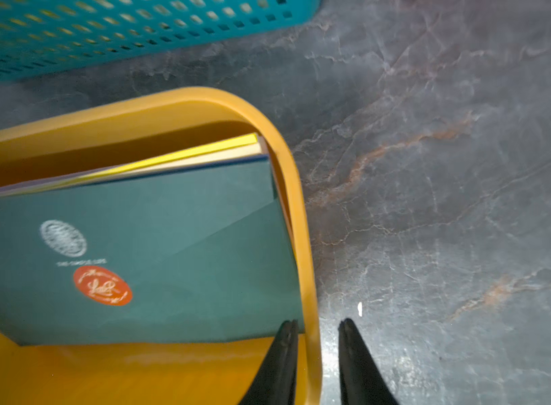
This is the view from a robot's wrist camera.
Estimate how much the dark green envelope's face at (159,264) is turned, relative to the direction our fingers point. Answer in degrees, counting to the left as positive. 2
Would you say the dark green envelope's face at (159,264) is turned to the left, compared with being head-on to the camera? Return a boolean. true
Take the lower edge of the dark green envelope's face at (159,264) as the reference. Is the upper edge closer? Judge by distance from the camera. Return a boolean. true
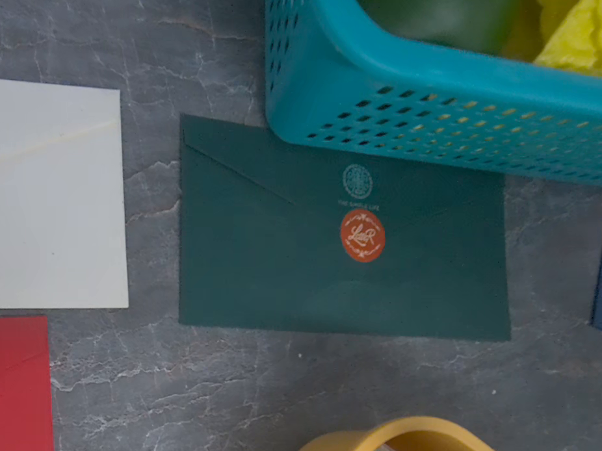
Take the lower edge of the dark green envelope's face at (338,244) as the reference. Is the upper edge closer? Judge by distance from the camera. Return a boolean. false
